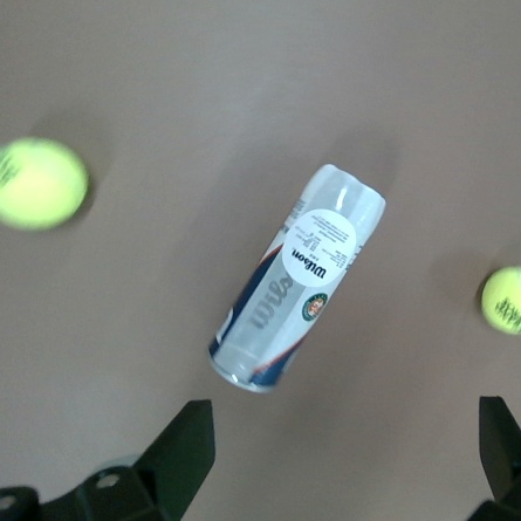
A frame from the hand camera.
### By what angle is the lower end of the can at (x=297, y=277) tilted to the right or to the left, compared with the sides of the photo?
Left by 30 degrees.

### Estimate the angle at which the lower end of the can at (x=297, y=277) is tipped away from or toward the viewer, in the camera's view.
Away by 11 degrees.

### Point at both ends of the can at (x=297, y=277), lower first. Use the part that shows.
(x=235, y=385) and (x=354, y=176)

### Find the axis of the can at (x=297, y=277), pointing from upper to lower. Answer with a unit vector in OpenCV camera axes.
[-0.47, 0.86, 0.18]

